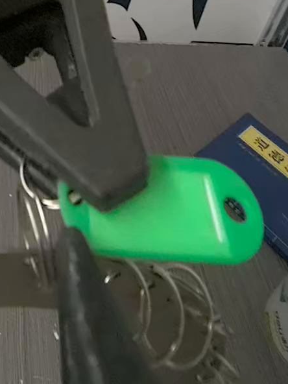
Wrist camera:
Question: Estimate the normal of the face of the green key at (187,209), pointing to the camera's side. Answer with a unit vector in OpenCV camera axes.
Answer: (0.33, -0.32, -0.89)

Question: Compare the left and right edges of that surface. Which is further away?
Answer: Right.

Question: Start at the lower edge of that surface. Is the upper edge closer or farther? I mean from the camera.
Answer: Farther.

